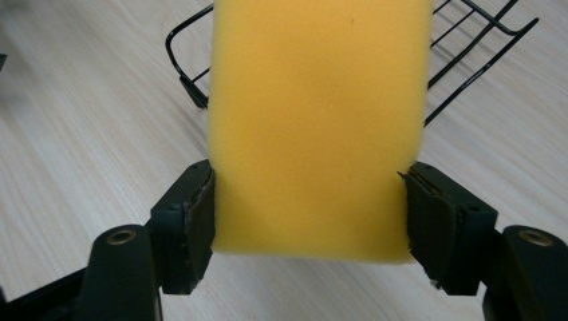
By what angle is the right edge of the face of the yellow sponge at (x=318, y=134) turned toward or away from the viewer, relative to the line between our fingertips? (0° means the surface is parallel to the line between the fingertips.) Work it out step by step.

Normal (right, down, forward): [-0.05, 0.08, -1.00]
Line between the fingertips: [1.00, 0.01, 0.01]
Result: Toward the viewer by 3°

